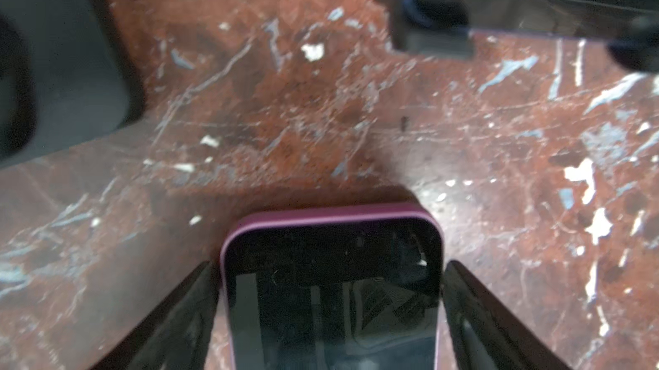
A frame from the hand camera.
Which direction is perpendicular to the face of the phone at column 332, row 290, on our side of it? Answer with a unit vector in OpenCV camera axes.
[0.07, 0.33, -0.94]

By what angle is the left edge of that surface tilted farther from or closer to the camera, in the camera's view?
6° closer to the camera

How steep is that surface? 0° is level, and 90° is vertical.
4°

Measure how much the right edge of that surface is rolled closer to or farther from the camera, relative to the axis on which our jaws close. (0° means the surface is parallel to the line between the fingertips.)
4° farther from the camera

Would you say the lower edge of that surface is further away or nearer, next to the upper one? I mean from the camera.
further away

